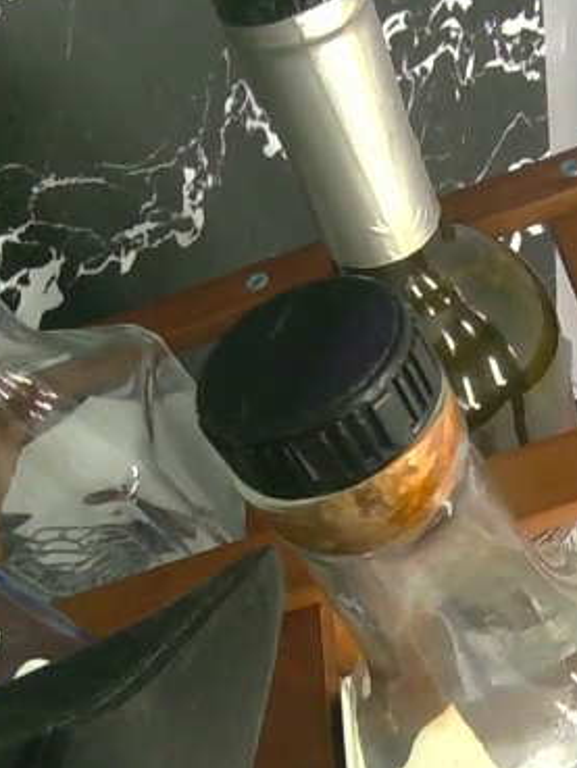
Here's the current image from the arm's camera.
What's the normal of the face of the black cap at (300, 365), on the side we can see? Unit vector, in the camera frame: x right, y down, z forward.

[-0.39, -0.63, -0.67]

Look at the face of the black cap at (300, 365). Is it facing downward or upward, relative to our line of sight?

upward

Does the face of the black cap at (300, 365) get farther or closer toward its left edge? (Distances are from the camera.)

farther

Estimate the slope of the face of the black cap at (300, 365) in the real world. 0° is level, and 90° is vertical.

90°

